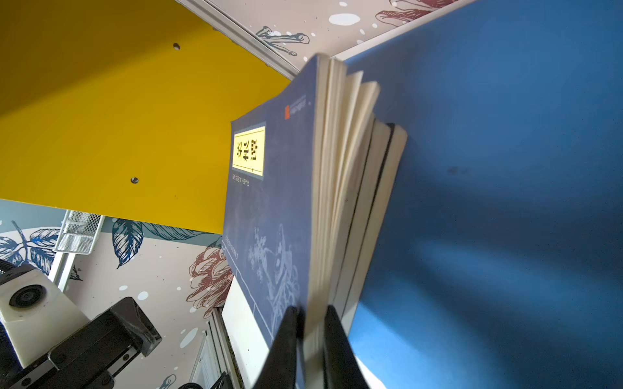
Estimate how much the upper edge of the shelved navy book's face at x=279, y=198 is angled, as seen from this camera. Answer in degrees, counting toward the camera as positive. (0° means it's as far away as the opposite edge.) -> -6
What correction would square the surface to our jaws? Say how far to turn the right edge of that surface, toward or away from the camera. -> turn it 61° away from the camera
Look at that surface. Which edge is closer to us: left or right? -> right
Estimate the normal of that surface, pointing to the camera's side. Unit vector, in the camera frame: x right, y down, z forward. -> x=-0.87, y=-0.04, z=-0.49
